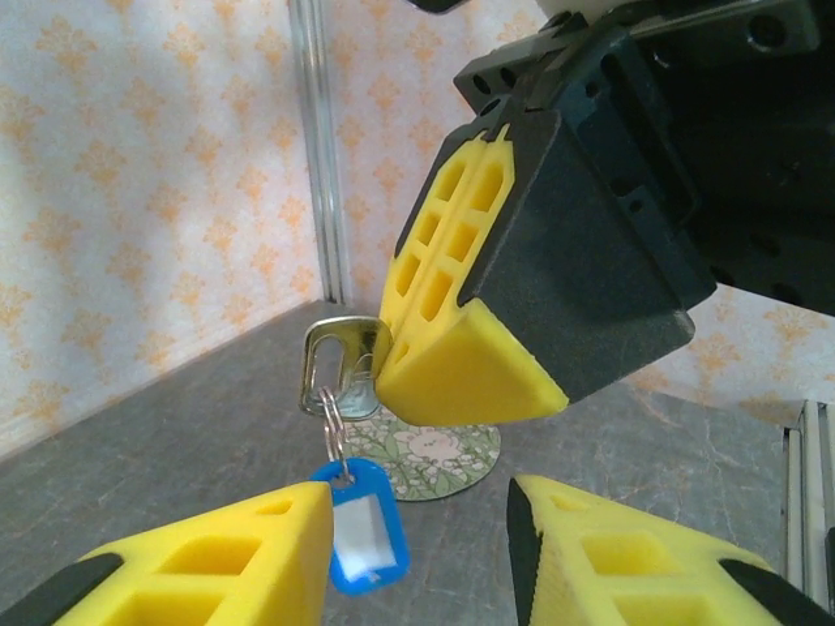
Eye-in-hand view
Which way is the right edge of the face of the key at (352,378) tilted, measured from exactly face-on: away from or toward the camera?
Away from the camera.

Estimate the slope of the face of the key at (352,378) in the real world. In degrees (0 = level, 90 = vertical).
80°.

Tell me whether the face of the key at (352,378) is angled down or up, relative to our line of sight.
Down.

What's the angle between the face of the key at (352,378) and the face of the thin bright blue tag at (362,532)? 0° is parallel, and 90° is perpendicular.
28°.

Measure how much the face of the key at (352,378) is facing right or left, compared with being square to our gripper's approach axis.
24° right.

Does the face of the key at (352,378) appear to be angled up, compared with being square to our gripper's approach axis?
Yes.

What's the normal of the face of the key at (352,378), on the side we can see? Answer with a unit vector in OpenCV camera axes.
(0.40, 0.22, -0.89)

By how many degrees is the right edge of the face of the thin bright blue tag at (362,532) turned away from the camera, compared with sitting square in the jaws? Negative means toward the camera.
1

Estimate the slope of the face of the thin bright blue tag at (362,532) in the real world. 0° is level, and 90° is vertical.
63°.

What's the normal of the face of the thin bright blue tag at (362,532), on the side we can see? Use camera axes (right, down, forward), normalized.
(0.00, -0.02, -1.00)

